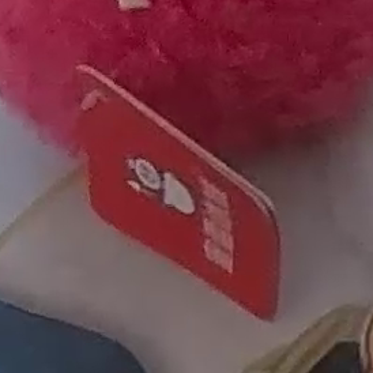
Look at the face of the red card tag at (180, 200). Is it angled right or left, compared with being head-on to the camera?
left
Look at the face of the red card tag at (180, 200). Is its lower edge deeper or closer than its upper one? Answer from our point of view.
deeper
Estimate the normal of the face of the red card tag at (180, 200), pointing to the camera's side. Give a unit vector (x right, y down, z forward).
(-0.60, 0.66, -0.45)
